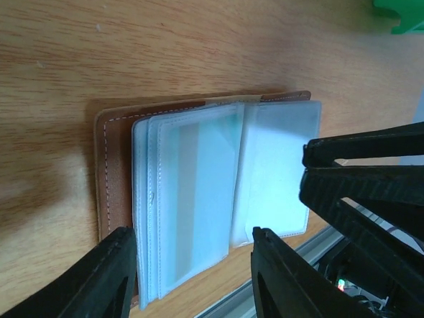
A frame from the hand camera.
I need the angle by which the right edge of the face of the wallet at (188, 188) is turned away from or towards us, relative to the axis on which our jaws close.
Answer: Away by 46 deg
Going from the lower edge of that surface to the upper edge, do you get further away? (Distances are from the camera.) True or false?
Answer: False
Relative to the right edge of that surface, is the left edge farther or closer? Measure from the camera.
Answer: Closer
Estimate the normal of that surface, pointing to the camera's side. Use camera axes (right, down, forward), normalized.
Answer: x=0.75, y=0.28, z=-0.60
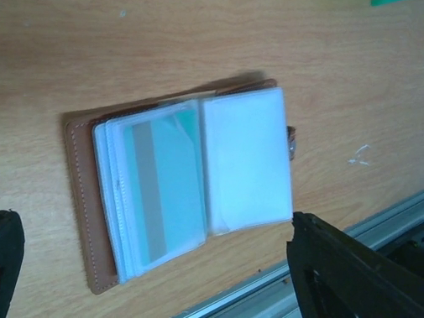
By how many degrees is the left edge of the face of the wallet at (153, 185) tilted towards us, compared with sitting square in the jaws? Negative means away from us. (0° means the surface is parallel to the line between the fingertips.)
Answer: 33
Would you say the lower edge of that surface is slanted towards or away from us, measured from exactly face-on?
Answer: Away
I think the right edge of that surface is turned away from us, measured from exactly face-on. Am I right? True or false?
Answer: True
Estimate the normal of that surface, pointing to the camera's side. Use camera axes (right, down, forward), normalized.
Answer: x=0.67, y=0.20, z=-0.71
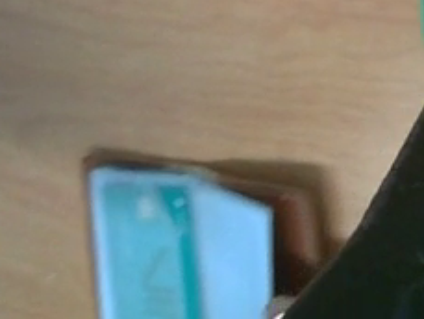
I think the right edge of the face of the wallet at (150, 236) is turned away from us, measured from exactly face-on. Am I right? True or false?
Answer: False
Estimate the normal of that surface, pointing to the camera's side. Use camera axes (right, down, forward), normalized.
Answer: x=-0.63, y=0.33, z=-0.70
